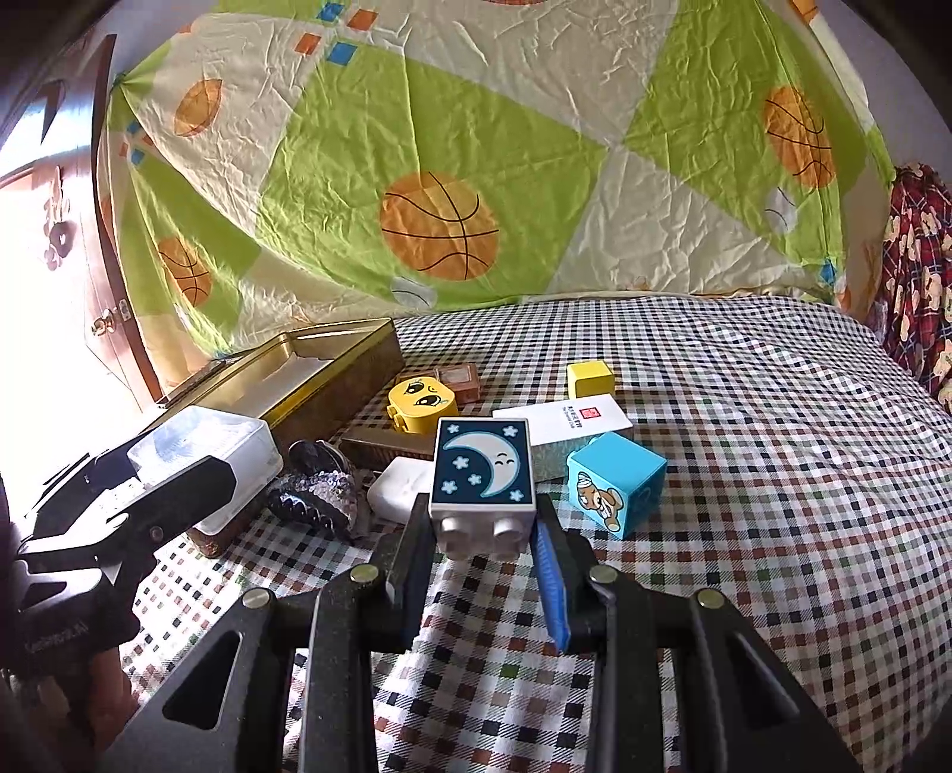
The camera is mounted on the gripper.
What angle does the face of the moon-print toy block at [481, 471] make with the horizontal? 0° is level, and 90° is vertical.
16 deg.

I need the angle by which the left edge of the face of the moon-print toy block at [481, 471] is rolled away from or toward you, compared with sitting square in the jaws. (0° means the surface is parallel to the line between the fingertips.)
0 deg.

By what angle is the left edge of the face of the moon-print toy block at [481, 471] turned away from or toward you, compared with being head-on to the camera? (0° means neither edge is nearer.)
0 deg.

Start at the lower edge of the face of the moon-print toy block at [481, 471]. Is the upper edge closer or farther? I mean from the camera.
Farther.

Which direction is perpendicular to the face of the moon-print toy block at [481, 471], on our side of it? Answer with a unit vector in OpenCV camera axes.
x=-0.01, y=-0.75, z=-0.66

